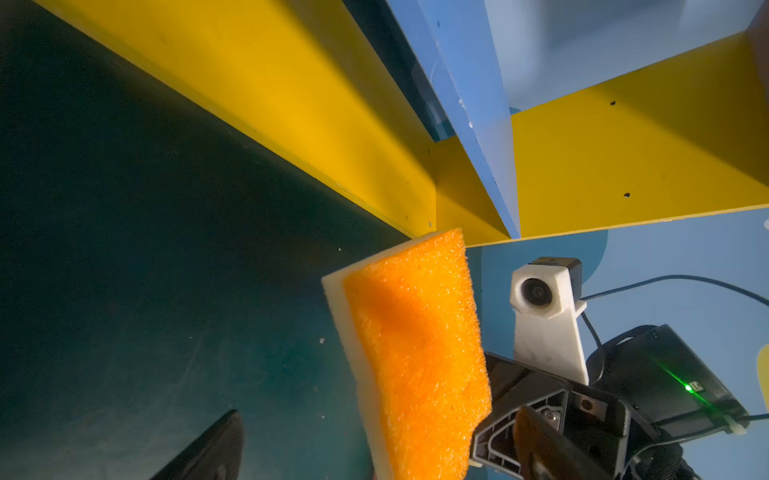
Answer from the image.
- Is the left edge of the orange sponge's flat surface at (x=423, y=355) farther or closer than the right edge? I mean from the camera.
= closer
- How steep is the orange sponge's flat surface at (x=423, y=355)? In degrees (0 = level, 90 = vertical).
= 20 deg
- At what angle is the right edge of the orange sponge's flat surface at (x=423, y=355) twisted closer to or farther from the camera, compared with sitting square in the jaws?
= 37 deg farther
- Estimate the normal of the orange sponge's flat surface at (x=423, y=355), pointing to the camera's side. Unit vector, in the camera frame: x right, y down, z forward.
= [0.63, -0.10, -0.77]
